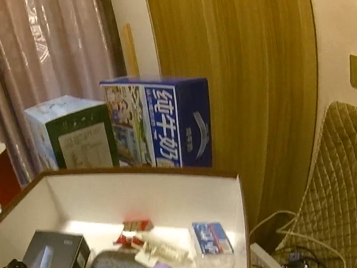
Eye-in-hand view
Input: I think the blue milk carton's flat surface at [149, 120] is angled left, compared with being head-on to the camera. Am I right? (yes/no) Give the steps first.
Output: Normal (right, down, forward): (-0.72, 0.27, -0.65)
Result: yes
